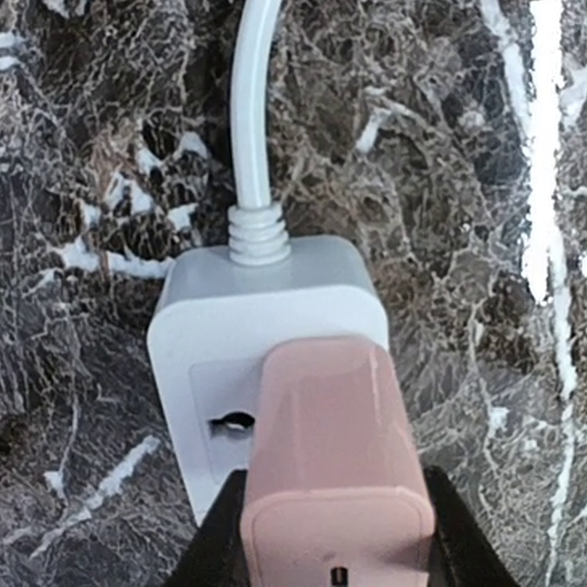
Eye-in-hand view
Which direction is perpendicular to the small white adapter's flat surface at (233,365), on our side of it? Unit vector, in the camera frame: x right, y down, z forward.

(0.00, 0.40, -0.92)

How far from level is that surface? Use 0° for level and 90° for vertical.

2 degrees

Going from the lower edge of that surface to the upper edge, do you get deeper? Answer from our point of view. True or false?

false

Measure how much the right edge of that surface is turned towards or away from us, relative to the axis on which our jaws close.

away by 5 degrees

